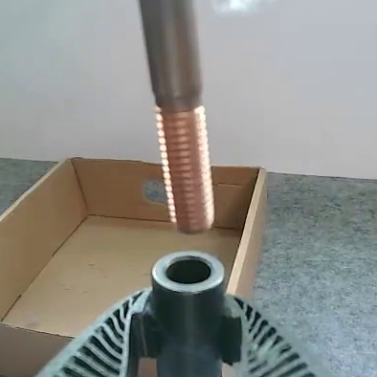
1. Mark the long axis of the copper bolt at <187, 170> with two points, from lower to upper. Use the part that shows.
<194, 233> and <179, 105>
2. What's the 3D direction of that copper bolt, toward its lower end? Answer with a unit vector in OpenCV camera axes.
x=0.09, y=0.77, z=0.63
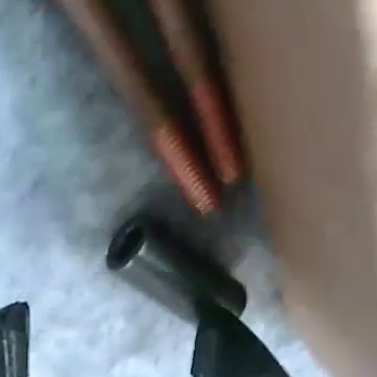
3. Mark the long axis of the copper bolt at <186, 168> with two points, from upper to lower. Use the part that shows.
<160, 126> and <212, 210>
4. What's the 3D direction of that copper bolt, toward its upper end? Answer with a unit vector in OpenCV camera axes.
x=-0.47, y=-0.76, z=-0.46
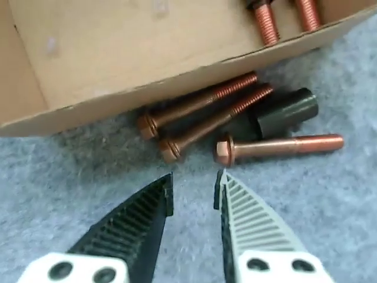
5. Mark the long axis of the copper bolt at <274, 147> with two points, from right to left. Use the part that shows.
<343, 141> and <214, 152>
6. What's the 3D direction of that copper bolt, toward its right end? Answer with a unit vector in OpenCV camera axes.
x=1.00, y=-0.09, z=0.04
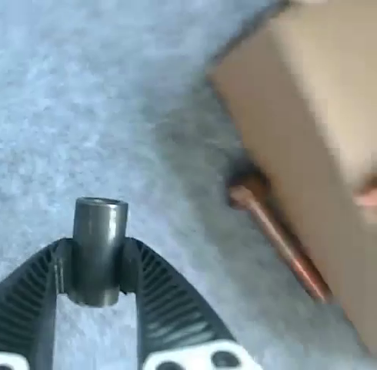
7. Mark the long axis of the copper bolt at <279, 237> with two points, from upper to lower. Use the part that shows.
<238, 180> and <326, 301>
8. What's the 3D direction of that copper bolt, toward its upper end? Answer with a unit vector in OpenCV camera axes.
x=-0.58, y=-0.77, z=-0.29
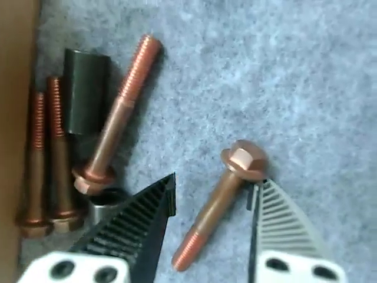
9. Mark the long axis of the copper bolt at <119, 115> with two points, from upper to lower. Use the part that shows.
<151, 36> and <87, 195>
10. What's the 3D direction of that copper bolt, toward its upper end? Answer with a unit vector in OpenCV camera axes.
x=0.42, y=-0.87, z=-0.25
